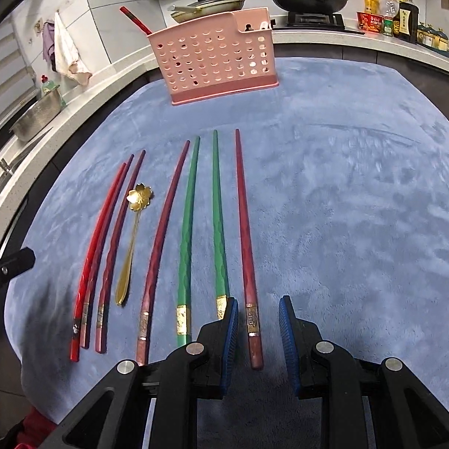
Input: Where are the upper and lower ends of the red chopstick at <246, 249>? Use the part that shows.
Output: <237, 129> and <257, 369>
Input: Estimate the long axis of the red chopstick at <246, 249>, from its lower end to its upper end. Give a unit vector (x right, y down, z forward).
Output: (-0.02, -0.80, 0.60)
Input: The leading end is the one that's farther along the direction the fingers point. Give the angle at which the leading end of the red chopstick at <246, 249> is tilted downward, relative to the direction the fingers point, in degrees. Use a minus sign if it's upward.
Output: -45
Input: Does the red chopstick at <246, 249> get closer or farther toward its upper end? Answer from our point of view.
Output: farther
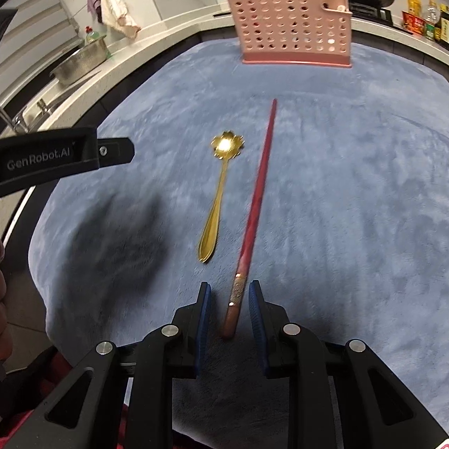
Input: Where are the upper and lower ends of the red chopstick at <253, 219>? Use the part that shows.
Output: <275, 98> and <226, 339>
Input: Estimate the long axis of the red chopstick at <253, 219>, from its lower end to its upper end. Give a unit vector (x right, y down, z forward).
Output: (0.23, -0.88, 0.42)
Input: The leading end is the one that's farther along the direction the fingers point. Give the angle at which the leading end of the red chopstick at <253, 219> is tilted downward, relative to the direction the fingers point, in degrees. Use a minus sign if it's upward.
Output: -52
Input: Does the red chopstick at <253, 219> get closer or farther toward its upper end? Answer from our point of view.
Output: farther
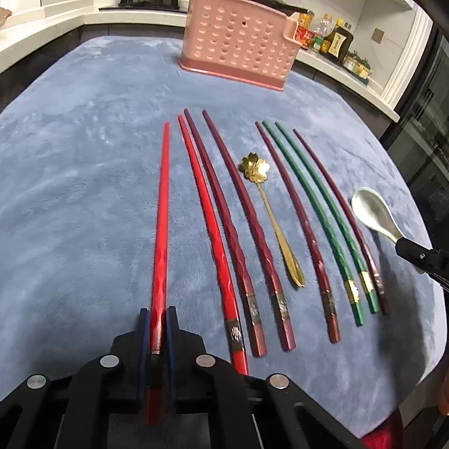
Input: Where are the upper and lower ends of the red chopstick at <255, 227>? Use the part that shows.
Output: <202, 110> and <290, 350>
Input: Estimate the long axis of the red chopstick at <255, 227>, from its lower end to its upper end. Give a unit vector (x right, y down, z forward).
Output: (-0.26, -0.85, 0.46)
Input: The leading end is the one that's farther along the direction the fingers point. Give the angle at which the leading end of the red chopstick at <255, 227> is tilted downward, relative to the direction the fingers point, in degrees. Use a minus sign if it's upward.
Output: -50
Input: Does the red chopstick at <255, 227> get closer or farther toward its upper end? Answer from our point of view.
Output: farther
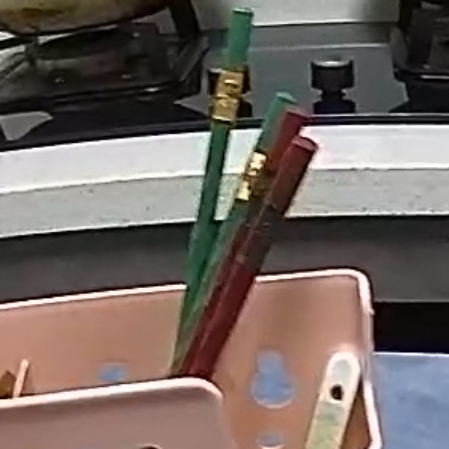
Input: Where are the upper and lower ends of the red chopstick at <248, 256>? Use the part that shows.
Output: <305, 136> and <192, 376>
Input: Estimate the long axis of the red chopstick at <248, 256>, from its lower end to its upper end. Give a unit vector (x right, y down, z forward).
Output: (0.34, -0.78, -0.53)
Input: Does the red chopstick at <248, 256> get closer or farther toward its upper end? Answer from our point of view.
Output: closer
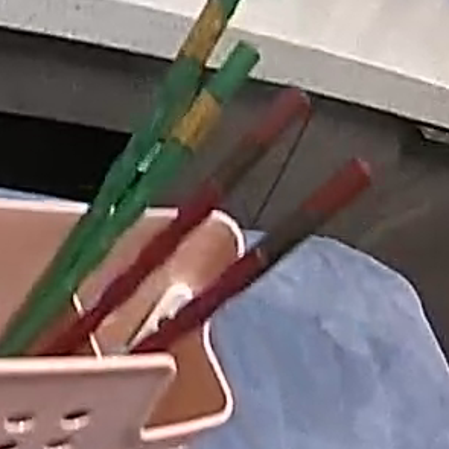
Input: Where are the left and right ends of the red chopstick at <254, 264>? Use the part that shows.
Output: <137, 359> and <367, 164>
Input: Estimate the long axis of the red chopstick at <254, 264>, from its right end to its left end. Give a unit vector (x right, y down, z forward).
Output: (-0.75, 0.62, 0.22)
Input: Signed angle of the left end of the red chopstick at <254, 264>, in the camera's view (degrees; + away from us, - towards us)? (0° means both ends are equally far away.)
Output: 13
